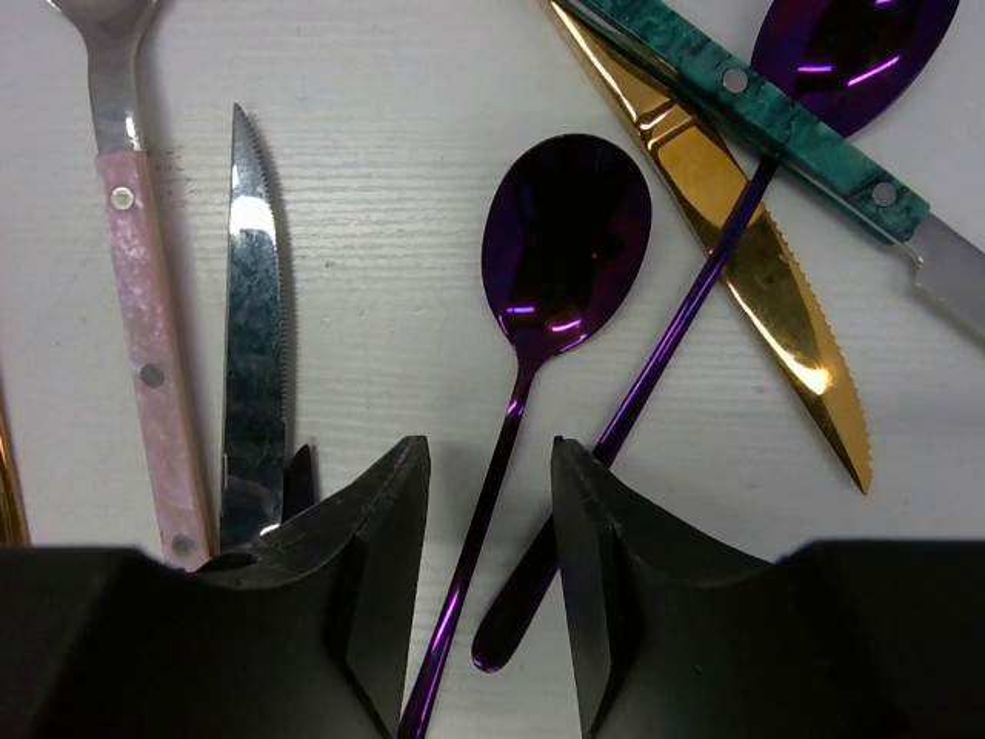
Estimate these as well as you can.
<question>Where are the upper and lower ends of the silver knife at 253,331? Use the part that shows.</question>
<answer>249,106 and 259,546</answer>
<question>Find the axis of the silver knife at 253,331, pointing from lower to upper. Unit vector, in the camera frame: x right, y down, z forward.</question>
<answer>[-0.01, -1.00, -0.04]</answer>
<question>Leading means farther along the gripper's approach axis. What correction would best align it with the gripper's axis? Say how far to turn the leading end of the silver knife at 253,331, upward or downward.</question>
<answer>Turn it 43 deg down</answer>
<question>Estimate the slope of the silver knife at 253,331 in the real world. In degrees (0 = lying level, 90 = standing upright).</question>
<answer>0 deg</answer>
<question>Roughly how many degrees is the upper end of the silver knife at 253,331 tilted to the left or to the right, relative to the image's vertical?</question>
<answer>1 deg left</answer>
